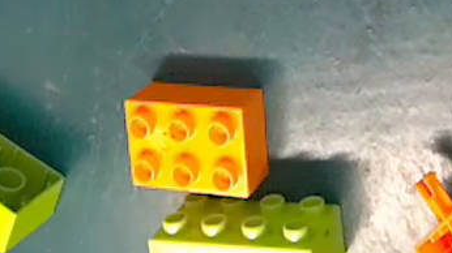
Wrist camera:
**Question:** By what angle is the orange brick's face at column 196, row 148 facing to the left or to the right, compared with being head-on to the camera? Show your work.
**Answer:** Normal (right, down, forward): x=-0.41, y=0.29, z=-0.86
Result: to the left by 28 deg

